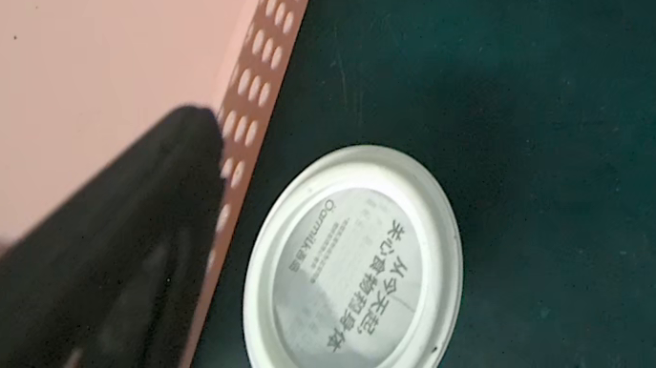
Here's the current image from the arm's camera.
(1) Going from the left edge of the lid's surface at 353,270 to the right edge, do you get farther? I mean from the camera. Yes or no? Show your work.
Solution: Normal (right, down, forward): (-0.21, -0.09, -0.97)
Result: no
